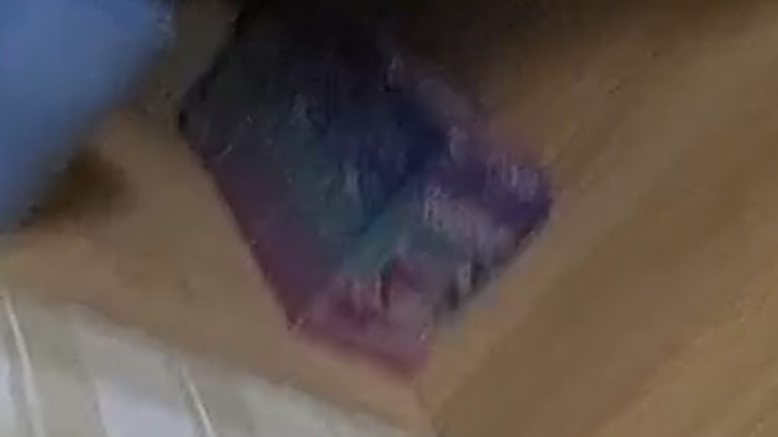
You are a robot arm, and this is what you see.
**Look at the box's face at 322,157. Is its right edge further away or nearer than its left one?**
nearer

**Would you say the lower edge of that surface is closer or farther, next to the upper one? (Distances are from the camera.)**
closer

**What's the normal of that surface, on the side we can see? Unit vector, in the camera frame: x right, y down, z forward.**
x=-0.72, y=-0.35, z=-0.59

